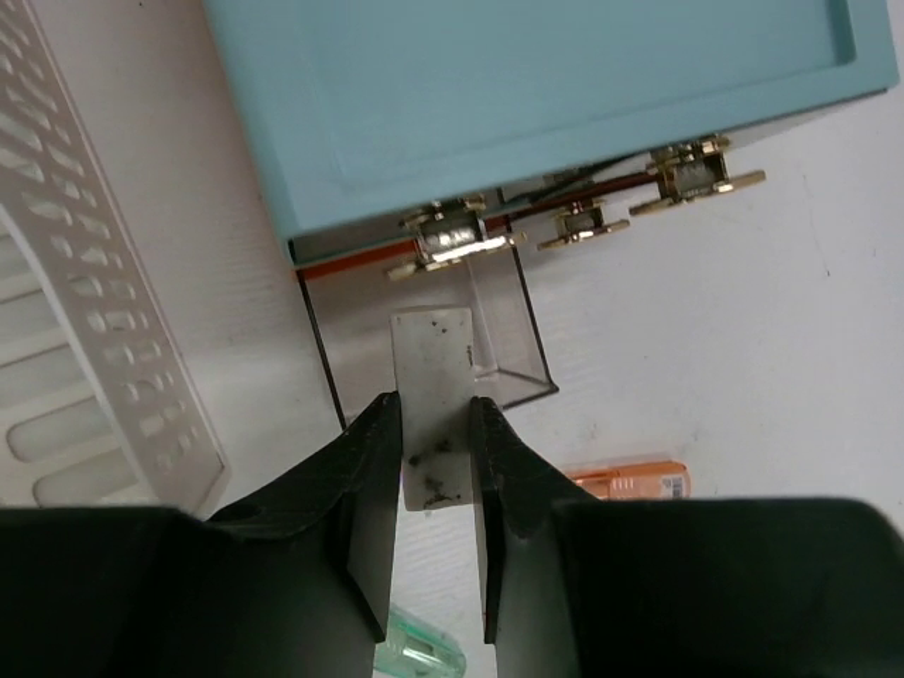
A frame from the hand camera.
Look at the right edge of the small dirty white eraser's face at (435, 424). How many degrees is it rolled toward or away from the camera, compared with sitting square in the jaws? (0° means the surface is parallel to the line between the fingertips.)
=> Away by 3 degrees.
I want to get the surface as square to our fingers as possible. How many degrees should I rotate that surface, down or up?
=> Turn it down by 43 degrees.
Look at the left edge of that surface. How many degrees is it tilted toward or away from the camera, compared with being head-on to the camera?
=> Toward by 1 degree.
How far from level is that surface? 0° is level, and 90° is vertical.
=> 13 degrees.
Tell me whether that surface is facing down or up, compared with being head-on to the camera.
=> Down.
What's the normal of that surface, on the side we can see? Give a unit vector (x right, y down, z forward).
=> [0.05, 0.13, -0.99]
